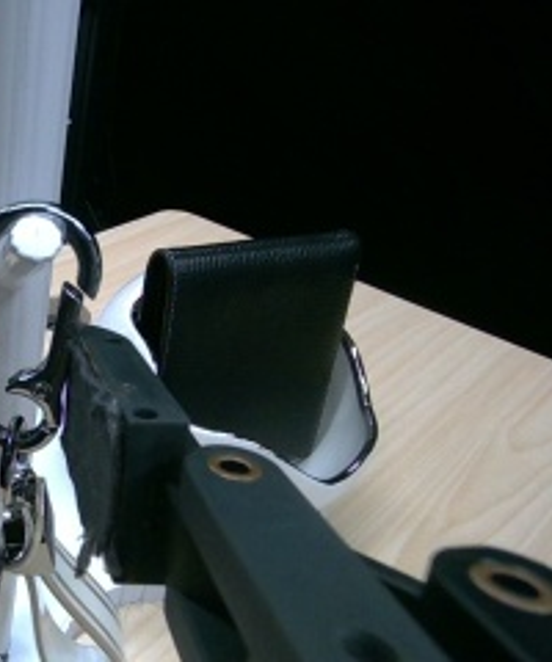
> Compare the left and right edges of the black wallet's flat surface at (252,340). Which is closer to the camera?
Left.
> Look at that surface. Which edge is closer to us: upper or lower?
Upper.
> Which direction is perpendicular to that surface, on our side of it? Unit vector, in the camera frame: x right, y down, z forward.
[0.65, 0.31, -0.69]
